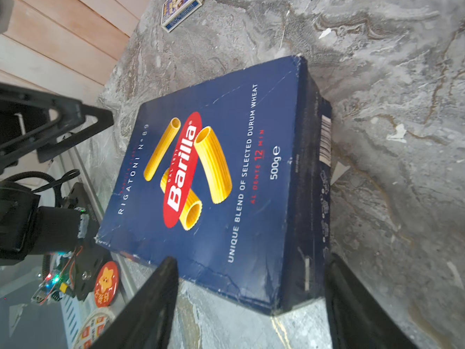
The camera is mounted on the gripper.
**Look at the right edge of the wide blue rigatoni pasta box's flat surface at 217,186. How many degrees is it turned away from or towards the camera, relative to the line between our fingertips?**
towards by 37°

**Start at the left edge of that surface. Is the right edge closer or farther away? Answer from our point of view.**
closer

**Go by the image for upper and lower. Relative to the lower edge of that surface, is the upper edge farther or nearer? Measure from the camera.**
farther

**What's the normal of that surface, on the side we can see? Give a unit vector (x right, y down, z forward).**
[-0.63, -0.24, -0.74]

